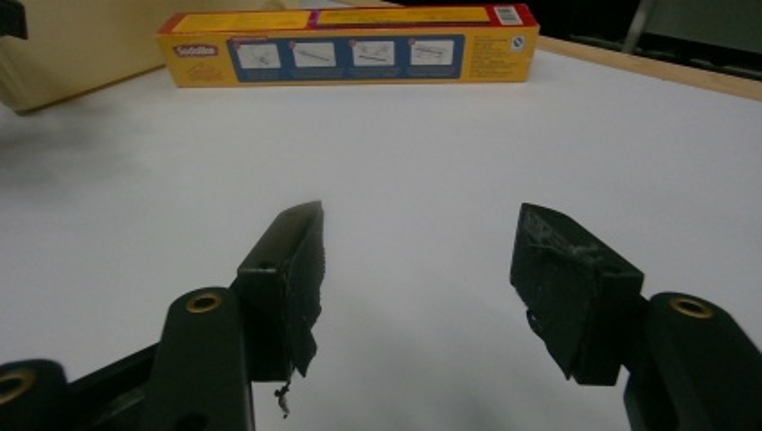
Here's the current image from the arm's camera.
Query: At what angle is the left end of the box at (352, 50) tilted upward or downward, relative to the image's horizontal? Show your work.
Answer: Ends: left (160, 53); right (535, 48)
Result: Down by 1 deg.
